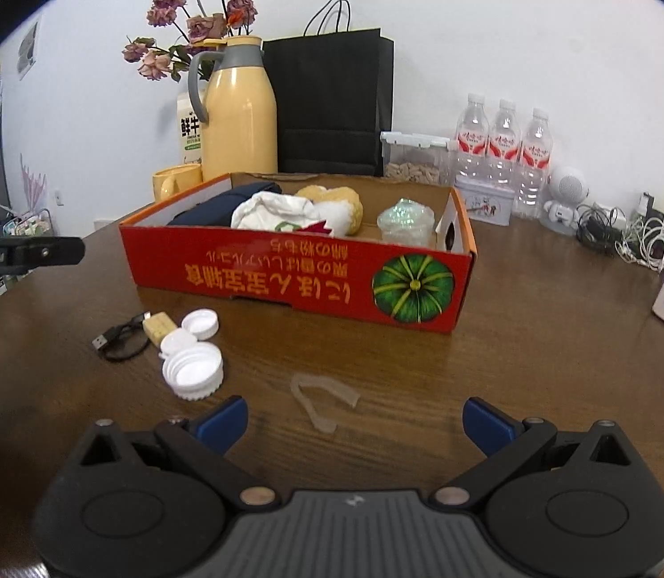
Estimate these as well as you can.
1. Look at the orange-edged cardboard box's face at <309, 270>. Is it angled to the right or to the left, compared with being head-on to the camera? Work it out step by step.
Normal (right, down, forward): [-0.26, 0.53, -0.80]
Result: Left.
